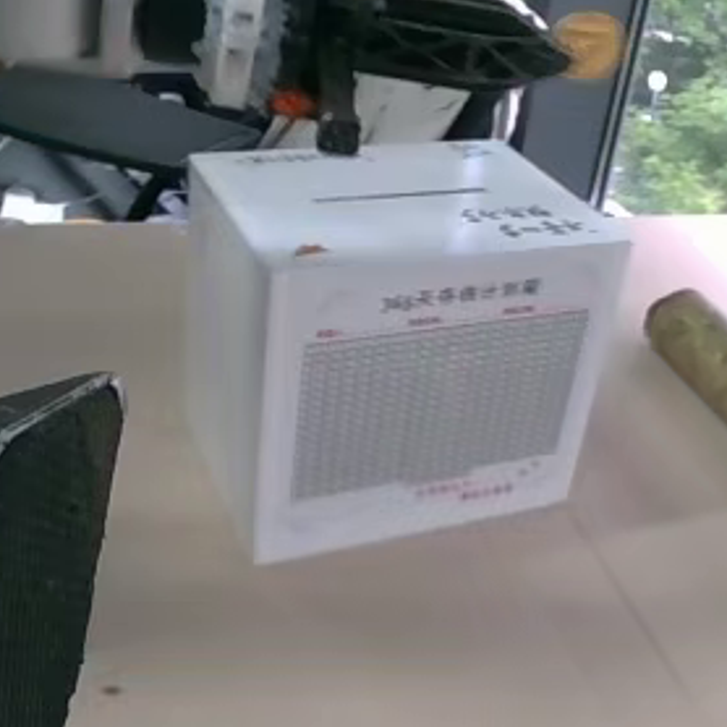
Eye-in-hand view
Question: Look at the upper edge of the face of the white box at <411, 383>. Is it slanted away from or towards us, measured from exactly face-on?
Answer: Towards us.

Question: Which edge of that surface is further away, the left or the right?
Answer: The right edge.

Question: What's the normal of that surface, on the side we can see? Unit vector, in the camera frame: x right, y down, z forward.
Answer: [0.38, 0.38, -0.84]

